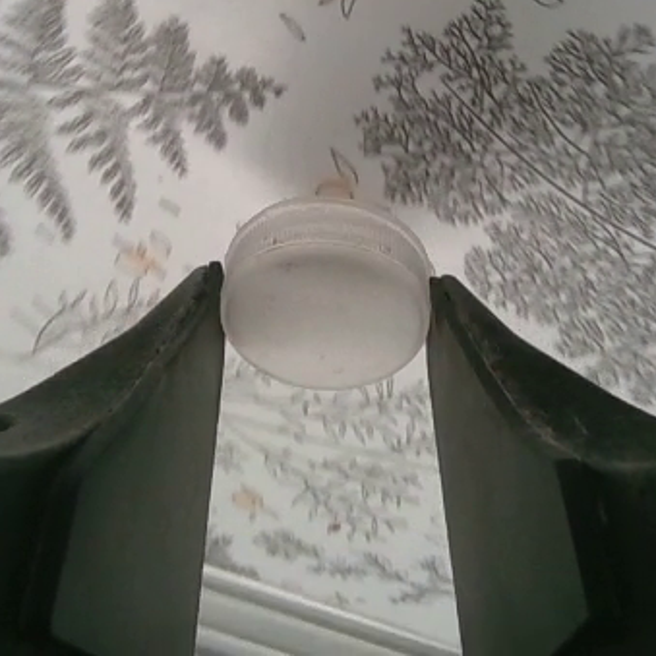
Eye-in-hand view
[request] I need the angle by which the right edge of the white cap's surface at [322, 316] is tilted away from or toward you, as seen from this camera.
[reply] 0 deg.
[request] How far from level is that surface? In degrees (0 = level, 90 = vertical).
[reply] 9 deg.
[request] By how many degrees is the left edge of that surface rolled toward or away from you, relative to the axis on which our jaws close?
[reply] Toward by 1 deg.
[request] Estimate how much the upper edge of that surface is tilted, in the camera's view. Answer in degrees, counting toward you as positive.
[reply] 42
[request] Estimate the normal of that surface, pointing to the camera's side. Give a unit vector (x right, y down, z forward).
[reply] [0.01, 0.67, -0.74]
